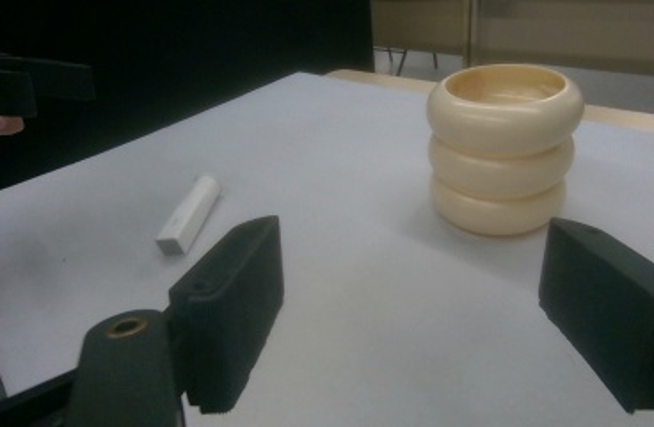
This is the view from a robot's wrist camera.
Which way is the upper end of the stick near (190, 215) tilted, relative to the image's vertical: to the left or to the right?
Right

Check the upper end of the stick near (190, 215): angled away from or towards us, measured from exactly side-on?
Away

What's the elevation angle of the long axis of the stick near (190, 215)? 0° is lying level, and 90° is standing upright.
2 degrees

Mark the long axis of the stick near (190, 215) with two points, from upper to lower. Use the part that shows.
(214, 178) and (165, 254)

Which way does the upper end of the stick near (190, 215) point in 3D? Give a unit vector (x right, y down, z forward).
x=0.14, y=-0.63, z=0.76

